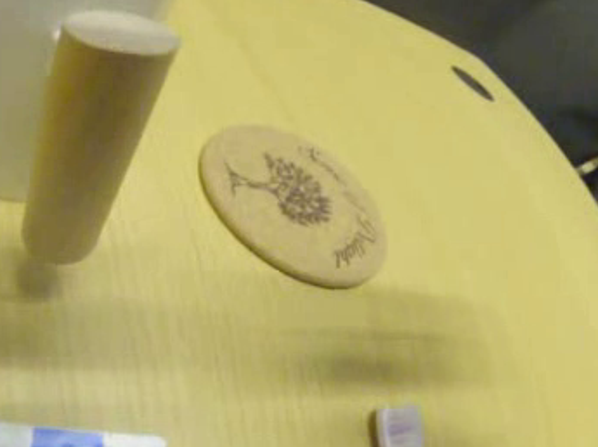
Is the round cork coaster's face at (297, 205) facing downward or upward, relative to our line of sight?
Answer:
Up.
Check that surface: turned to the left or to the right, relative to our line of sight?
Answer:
Right.
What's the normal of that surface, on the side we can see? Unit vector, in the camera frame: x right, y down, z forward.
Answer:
(0.54, -0.56, -0.62)
